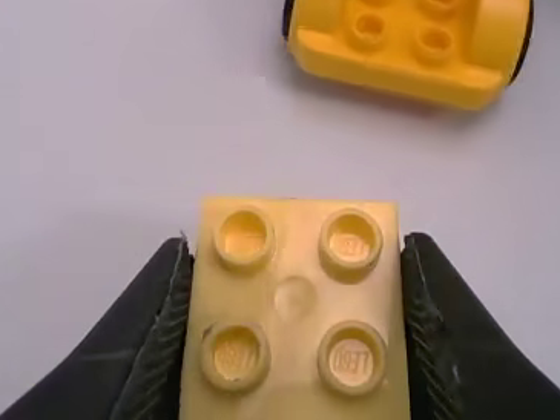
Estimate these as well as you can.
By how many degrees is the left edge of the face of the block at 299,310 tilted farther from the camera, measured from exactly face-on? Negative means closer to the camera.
0
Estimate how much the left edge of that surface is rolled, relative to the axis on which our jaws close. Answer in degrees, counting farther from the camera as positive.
2
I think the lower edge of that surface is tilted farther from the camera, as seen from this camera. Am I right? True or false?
False.
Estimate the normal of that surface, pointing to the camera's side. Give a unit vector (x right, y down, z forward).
(-0.04, -0.33, -0.94)
